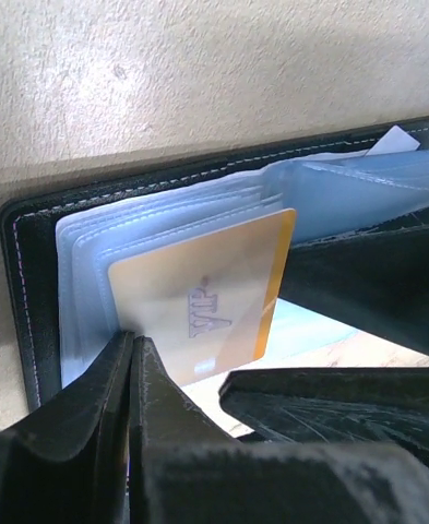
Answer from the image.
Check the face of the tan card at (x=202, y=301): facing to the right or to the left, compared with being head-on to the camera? To the right.
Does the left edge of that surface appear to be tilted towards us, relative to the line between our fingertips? Yes.
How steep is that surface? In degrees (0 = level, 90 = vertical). 4°.
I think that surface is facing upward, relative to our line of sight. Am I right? No.
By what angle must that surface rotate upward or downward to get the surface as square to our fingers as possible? Turn it 5° downward.
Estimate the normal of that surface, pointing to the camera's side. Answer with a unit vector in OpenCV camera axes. x=0.46, y=0.63, z=-0.63
